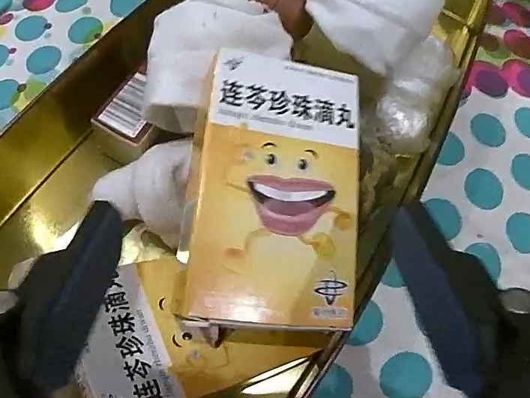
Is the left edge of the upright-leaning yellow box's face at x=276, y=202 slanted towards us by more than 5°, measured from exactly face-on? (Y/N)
Y
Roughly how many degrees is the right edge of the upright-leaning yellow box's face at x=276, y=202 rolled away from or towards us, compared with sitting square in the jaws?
away by 18°
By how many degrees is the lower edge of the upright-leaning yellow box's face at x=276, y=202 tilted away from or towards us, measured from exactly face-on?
towards by 8°
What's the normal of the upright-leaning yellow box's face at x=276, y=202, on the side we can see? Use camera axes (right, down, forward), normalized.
(0.34, -0.13, -0.93)
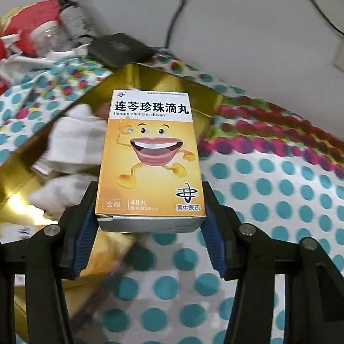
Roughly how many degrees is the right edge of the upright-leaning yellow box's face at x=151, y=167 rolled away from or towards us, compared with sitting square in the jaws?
away by 3°
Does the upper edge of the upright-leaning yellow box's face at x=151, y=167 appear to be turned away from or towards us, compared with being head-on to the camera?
away
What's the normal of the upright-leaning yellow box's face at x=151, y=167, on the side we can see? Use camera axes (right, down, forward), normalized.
(0.13, -0.48, -0.87)
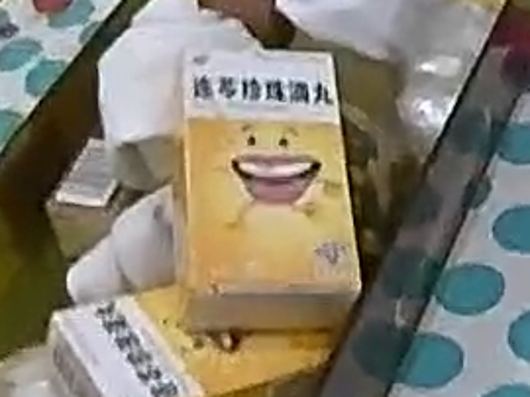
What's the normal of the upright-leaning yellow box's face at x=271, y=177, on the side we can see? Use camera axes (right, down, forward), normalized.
(0.17, -0.50, -0.85)
